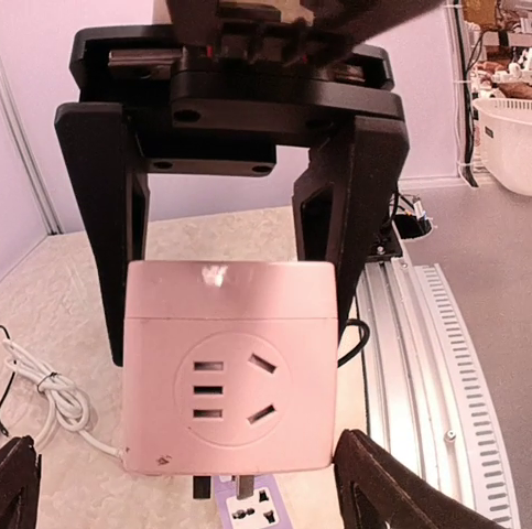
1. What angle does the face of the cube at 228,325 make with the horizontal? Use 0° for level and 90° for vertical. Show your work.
Normal (right, down, forward): (0.16, -0.19, -0.97)
Up: (-0.15, -0.84, -0.52)
Result: 50 degrees
